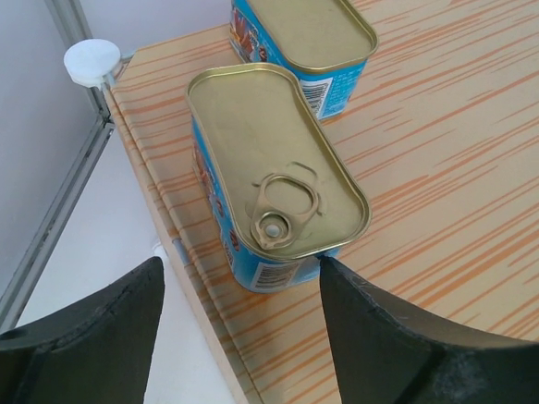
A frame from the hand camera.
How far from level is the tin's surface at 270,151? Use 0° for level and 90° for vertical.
3°.
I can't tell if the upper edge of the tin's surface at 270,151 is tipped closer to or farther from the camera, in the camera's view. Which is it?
Farther.
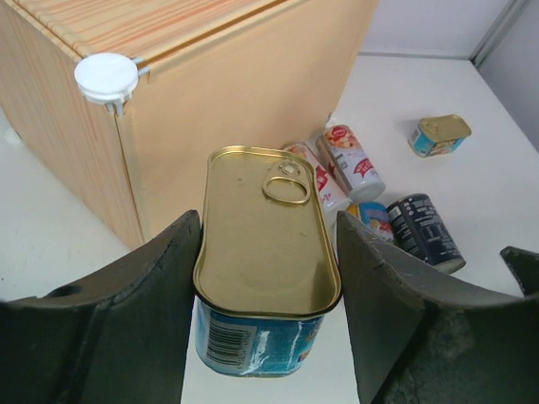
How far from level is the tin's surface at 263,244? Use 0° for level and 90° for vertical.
15°.
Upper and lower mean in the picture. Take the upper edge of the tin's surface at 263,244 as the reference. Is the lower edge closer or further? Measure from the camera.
Closer.
